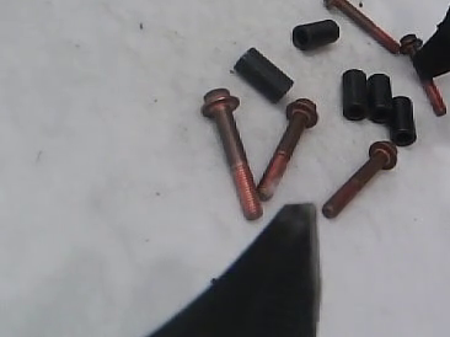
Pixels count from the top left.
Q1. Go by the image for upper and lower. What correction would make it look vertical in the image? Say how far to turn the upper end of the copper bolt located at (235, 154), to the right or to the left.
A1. turn it 17° right

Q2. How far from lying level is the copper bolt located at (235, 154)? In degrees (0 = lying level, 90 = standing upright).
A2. 3°

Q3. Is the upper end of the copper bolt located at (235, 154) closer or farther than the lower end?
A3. farther

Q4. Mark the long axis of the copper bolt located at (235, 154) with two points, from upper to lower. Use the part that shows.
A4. (215, 89) and (255, 219)

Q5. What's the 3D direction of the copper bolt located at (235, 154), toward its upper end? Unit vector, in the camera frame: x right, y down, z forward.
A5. (-0.27, -0.88, 0.40)

